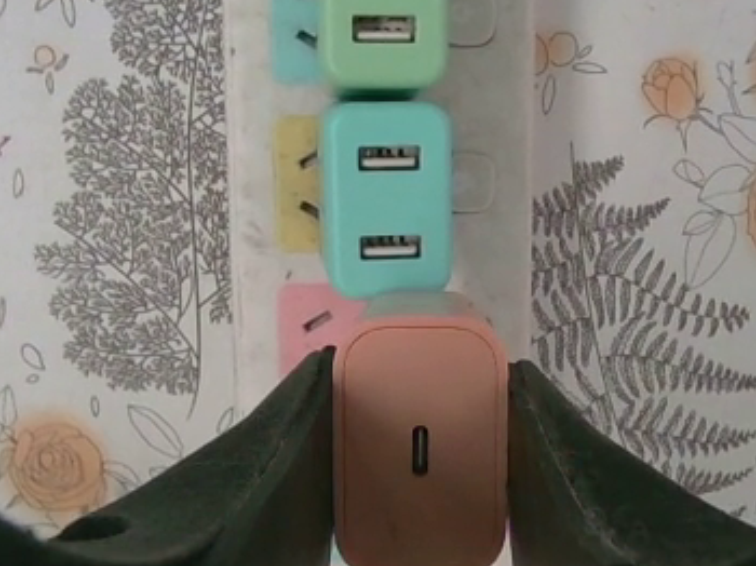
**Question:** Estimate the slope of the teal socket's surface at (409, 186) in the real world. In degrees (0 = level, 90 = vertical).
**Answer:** 3°.

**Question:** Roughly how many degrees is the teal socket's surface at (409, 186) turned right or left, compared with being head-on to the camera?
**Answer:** 7° right.

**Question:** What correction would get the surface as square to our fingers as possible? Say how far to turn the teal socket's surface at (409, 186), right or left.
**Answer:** Turn it 12° left.

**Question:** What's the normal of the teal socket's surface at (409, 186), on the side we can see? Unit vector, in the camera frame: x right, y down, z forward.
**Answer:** [0.08, 0.13, -0.99]

